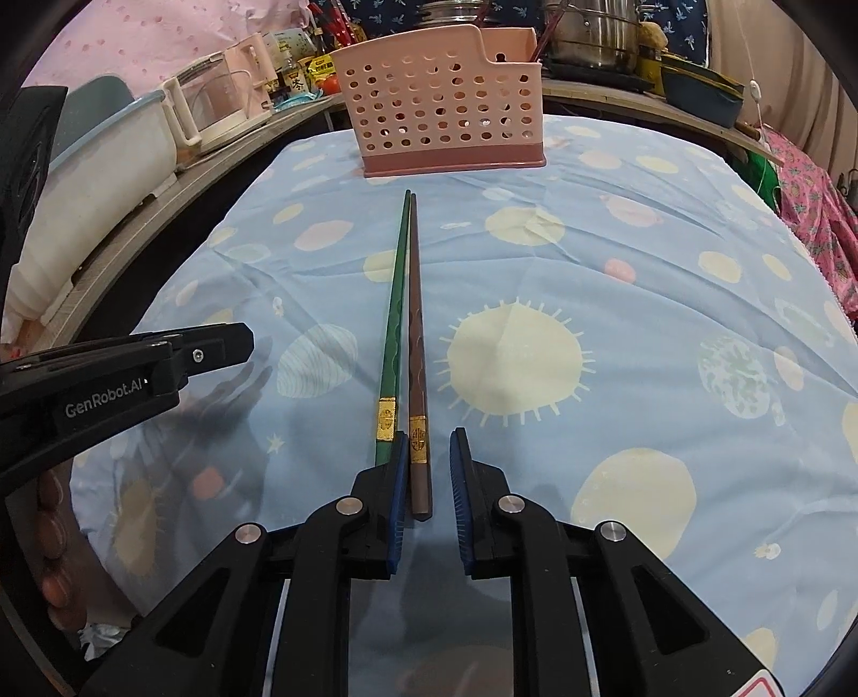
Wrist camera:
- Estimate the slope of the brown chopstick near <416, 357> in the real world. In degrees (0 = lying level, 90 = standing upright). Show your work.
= Ends: upper <413, 193>; lower <422, 520>
Axis, lower to upper (right, down, forward): [-0.04, -0.77, 0.63]
Up: [-0.16, -0.61, -0.78]
Result: 1°
